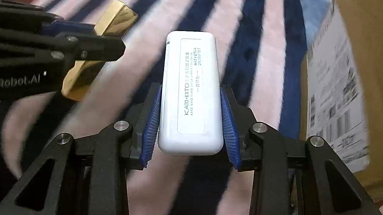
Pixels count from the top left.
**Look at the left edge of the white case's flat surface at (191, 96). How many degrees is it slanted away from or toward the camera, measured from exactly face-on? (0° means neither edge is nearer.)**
2° toward

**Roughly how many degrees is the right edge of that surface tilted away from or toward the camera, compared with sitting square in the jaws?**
1° away

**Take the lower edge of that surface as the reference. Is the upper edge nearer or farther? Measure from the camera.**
farther

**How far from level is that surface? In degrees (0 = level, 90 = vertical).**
4°

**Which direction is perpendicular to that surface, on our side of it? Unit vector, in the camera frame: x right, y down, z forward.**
[0.04, -0.35, -0.94]

